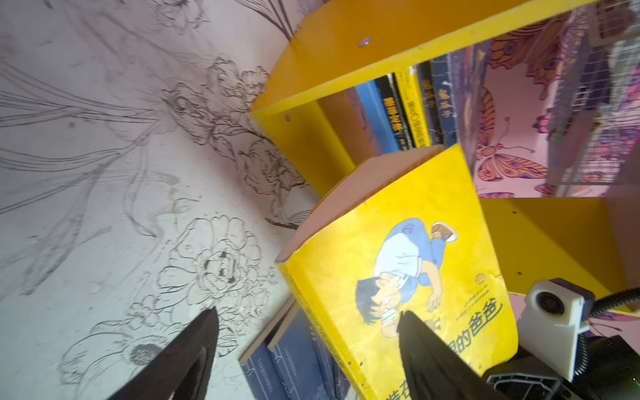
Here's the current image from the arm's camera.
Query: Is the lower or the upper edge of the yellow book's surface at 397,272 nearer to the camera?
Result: the upper edge
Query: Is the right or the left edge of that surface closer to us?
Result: the left edge
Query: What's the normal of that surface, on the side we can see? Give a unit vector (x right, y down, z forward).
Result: x=0.37, y=0.13, z=-0.92
